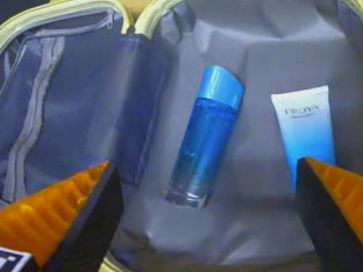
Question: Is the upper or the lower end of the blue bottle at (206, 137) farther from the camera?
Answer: Upper

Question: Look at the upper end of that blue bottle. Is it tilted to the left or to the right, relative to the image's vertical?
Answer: Right

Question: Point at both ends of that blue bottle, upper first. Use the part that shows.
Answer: (229, 68) and (182, 205)

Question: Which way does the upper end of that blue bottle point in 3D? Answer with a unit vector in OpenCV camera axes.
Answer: x=0.29, y=-0.94, z=0.14

